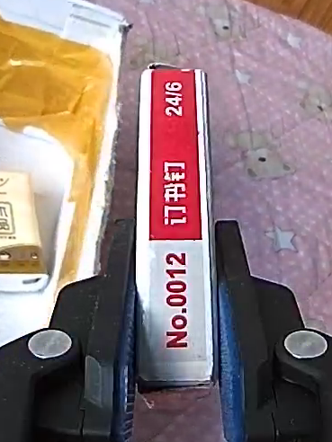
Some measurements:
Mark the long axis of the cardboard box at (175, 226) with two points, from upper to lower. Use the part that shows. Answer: (174, 66) and (175, 385)
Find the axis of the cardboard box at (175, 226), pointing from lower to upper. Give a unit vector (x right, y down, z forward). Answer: (0.00, -0.95, 0.32)
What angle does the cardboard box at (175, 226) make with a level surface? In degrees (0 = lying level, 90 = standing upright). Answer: 16°.
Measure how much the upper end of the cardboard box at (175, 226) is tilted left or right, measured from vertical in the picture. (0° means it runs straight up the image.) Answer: 0°.
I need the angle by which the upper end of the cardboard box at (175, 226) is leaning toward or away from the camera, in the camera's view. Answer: Away by 19°.
